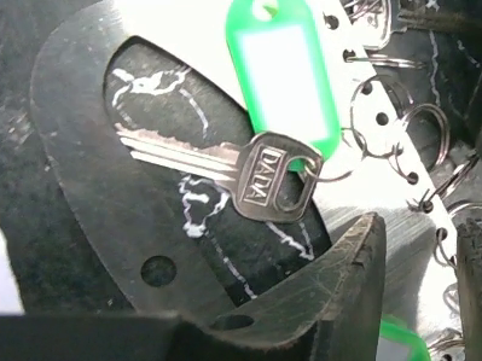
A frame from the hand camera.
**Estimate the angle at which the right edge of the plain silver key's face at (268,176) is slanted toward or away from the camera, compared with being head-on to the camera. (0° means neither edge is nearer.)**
Away from the camera by 7 degrees.

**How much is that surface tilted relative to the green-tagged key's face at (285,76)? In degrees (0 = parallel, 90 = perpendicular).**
13 degrees.

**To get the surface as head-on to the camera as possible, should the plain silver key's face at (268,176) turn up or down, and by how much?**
Turn it up by 14 degrees.

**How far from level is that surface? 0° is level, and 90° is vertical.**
13 degrees.

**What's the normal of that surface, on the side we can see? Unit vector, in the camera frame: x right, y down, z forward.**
x=0.07, y=0.25, z=-0.96

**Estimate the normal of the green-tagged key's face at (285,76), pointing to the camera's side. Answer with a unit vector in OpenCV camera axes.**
x=0.06, y=0.04, z=-1.00

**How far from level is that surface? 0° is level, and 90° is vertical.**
2 degrees.

